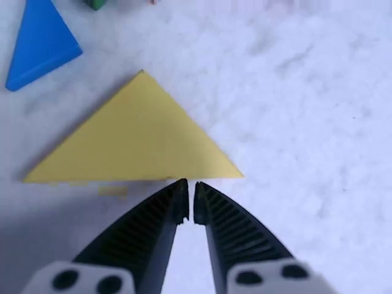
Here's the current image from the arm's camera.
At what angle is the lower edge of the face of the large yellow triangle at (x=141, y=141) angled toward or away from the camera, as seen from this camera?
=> 1 deg toward
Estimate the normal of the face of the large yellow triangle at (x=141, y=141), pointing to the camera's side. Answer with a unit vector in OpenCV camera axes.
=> [0.22, -0.01, -0.97]
